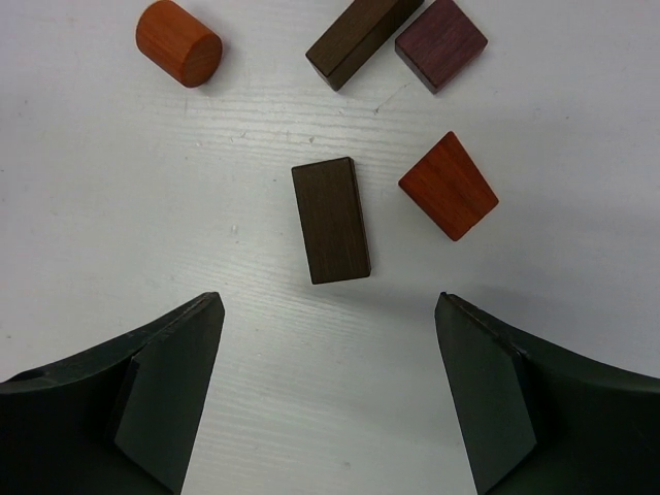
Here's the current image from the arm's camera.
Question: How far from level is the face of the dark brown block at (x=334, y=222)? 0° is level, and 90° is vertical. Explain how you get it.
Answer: Normal (right, down, forward): x=-0.13, y=0.17, z=-0.98
Up: x=-0.15, y=0.15, z=-0.98
Result: 1°.

